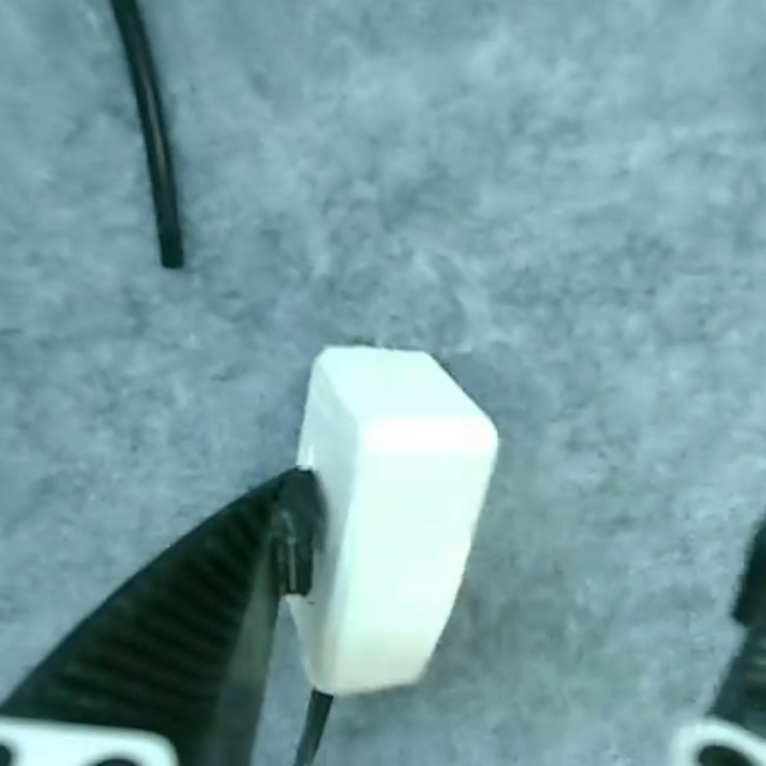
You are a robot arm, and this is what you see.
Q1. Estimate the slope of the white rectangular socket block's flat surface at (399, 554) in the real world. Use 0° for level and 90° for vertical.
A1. 6°

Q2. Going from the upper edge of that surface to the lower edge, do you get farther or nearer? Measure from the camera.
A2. farther

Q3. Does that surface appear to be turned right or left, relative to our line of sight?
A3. right

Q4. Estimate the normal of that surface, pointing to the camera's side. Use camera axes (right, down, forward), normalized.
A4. [0.18, 0.45, -0.87]

